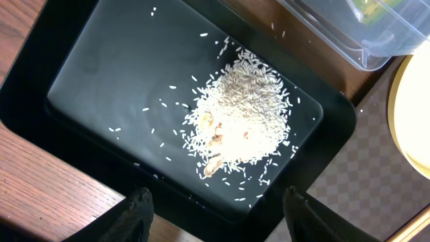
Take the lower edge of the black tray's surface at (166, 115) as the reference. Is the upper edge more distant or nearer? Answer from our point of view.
Nearer
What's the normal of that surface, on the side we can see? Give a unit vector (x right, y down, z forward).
[0.02, 0.19, -0.98]
